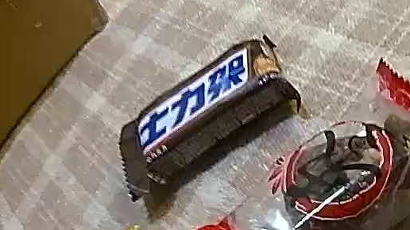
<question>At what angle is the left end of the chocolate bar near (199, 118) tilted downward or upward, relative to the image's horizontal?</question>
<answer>38° downward</answer>
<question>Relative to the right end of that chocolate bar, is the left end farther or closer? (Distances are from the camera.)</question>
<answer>Farther</answer>
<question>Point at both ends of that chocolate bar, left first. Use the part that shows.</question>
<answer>(121, 181) and (281, 57)</answer>
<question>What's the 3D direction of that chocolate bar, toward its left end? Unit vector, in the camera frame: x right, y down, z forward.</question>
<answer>(-0.79, 0.58, 0.19)</answer>
